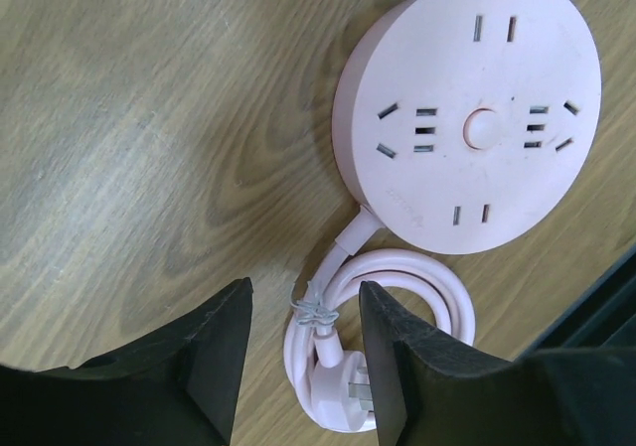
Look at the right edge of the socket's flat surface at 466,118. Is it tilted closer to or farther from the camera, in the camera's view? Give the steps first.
Normal (right, down, forward): [0.17, 0.30, -0.94]
Result: Farther from the camera.
